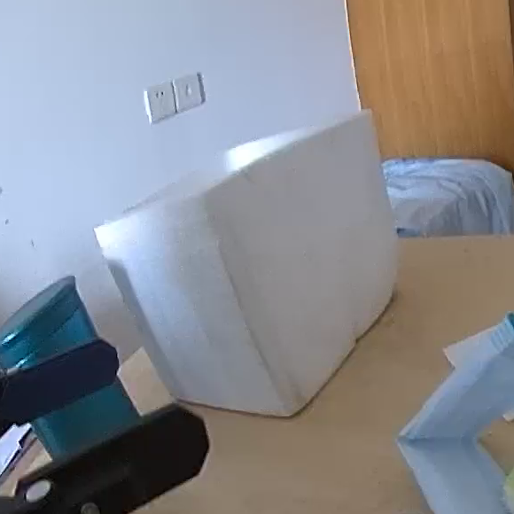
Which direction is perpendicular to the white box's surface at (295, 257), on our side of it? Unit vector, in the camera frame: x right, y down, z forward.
[0.67, -0.03, -0.74]

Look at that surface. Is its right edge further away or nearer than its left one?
Further away.

